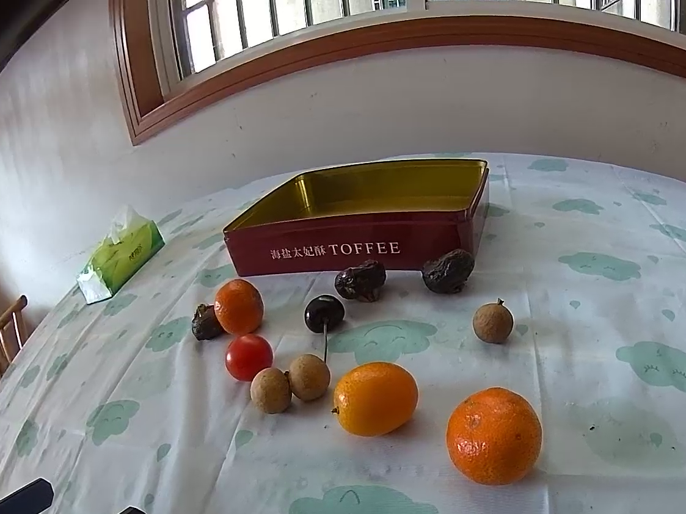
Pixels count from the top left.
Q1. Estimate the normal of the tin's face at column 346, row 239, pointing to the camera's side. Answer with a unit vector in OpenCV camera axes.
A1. [-0.39, 0.42, -0.82]

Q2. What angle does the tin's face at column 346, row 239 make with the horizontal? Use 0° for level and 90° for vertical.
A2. 85°

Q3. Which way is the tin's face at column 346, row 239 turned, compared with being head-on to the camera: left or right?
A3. left

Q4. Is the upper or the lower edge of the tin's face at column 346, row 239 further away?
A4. the lower edge

